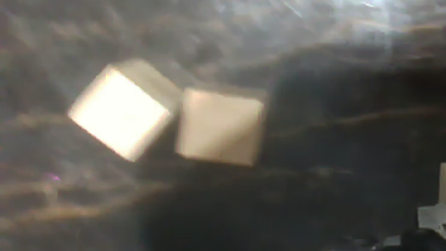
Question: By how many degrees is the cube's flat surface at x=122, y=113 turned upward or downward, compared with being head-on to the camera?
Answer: 13° down.

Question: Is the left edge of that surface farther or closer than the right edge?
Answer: Farther.

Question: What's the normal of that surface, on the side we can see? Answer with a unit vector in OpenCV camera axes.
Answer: [-0.21, 0.23, -0.95]

